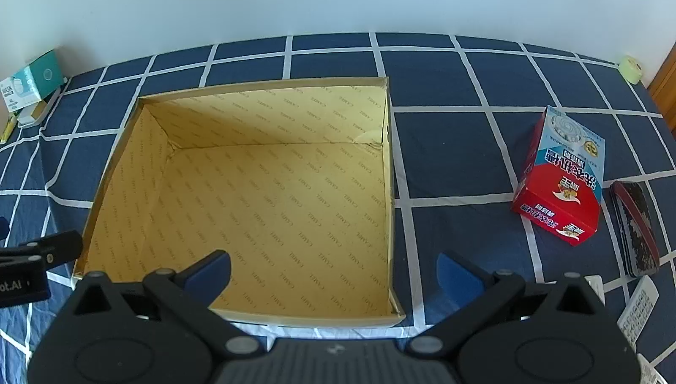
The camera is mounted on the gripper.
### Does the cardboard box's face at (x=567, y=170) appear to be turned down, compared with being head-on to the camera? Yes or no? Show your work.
Normal (right, down, forward): (-0.09, -0.44, -0.89)
Result: No.

